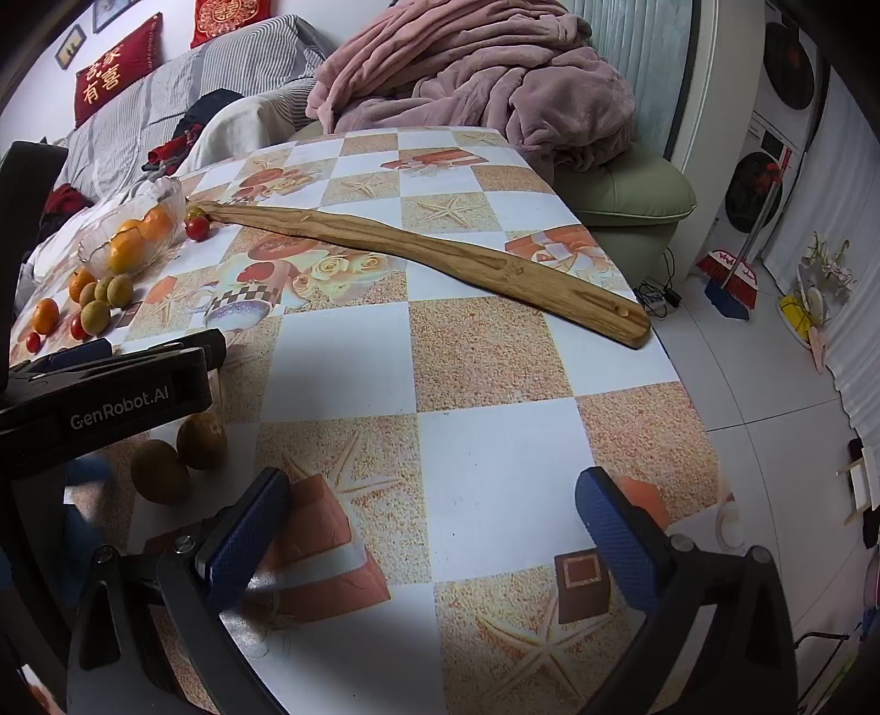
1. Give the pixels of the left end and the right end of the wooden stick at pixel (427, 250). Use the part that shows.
(195, 209) and (650, 332)
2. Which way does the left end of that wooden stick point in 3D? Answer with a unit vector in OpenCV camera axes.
x=-0.89, y=-0.36, z=0.27
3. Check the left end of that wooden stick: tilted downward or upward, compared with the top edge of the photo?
up
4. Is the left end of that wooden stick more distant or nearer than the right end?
more distant
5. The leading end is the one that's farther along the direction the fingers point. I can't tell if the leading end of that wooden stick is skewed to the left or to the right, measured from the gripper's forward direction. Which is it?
left
